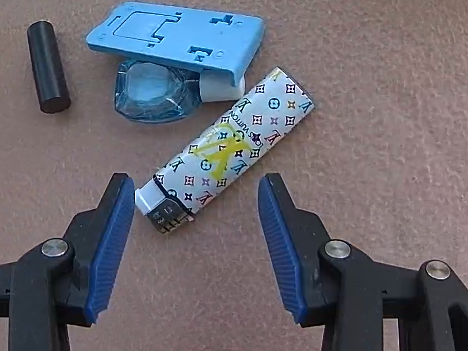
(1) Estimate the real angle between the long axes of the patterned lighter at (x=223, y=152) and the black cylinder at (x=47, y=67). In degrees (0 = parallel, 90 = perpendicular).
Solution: 74°
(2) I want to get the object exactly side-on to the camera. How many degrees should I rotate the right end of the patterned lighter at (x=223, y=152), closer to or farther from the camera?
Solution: Turn it farther from the camera by 6°
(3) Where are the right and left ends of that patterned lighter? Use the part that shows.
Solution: (x=298, y=84) and (x=146, y=218)
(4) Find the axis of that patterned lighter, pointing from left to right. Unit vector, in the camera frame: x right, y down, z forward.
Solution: [0.75, -0.65, -0.12]
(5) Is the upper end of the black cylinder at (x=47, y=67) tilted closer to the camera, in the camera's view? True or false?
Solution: False
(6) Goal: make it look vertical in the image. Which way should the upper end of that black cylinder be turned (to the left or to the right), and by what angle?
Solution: Turn it right by 11°
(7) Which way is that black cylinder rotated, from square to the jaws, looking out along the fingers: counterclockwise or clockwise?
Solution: CCW
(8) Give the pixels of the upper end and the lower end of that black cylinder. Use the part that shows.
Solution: (x=39, y=21) and (x=56, y=112)
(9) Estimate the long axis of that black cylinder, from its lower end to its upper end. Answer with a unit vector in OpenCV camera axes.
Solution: [-0.39, -0.91, 0.13]
